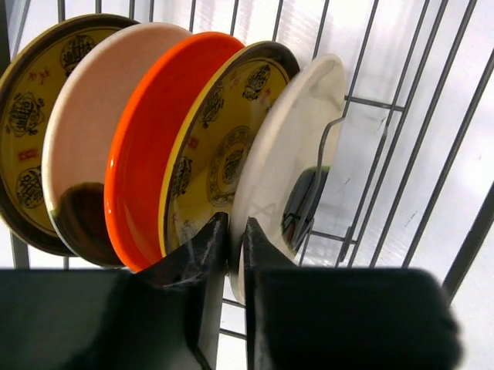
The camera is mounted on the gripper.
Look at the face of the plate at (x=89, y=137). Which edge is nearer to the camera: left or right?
the left edge
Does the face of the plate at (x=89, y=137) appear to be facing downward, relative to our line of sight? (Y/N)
Y
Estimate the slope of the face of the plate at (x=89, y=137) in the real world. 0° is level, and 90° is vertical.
57°
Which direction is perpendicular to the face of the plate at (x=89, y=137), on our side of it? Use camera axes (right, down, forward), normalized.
[0.74, 0.25, -0.63]
